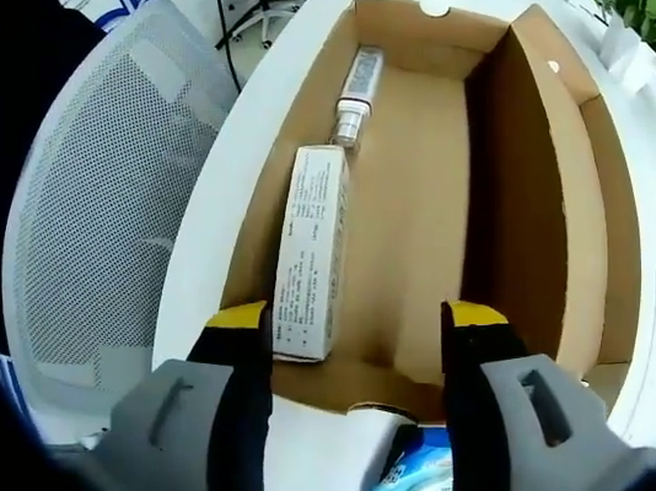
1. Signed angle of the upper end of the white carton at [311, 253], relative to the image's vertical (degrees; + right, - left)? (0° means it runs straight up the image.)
7
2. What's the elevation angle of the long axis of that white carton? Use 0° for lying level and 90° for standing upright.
1°
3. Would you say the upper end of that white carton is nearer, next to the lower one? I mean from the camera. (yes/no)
No
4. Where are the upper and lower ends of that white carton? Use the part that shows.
[327, 145] and [300, 361]
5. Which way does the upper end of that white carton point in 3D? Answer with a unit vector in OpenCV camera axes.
(0.12, -0.98, 0.18)
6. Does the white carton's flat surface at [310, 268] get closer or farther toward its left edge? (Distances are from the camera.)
Farther
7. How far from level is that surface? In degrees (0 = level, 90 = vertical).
4°
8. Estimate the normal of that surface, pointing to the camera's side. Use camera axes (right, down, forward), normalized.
(-0.09, -0.20, -0.98)
